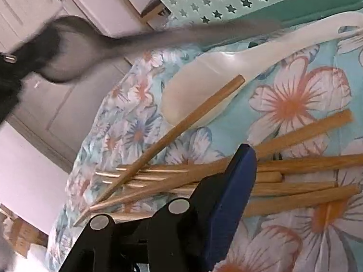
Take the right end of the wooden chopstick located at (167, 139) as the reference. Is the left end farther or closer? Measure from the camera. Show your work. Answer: Ends: left (96, 202); right (243, 77)
Axis, right to left (right, down, forward): [-0.68, 0.55, 0.48]
Result: farther
